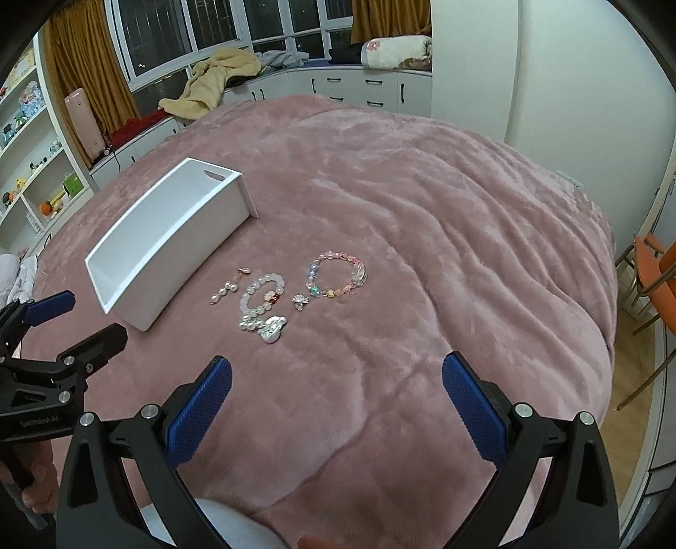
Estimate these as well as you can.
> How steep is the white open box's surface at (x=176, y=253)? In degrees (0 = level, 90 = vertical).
76°.
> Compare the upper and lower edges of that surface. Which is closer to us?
Upper.
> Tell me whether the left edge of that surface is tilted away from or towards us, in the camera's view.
Towards.
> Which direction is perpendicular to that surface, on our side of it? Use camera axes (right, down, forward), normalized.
[0.84, 0.49, -0.24]
